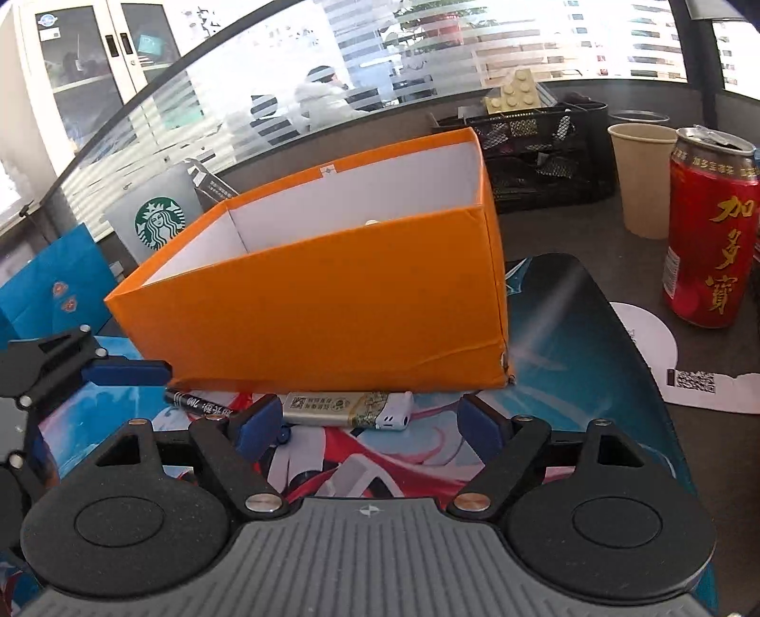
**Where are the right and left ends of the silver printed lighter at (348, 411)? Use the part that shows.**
(413, 412) and (283, 408)

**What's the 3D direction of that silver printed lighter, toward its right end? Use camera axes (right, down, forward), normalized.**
[0.92, -0.10, -0.38]

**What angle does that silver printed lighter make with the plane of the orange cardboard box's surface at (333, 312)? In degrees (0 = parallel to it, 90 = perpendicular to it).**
2 degrees

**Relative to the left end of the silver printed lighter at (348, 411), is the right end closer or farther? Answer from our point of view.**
closer

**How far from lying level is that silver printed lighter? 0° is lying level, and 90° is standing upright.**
1 degree

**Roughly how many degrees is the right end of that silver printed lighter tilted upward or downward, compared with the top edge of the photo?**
downward by 2 degrees

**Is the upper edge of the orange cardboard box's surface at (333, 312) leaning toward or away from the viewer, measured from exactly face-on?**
toward the viewer

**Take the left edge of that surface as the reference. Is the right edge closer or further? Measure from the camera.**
closer

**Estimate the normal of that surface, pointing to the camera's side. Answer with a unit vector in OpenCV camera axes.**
[-0.21, 0.58, -0.78]

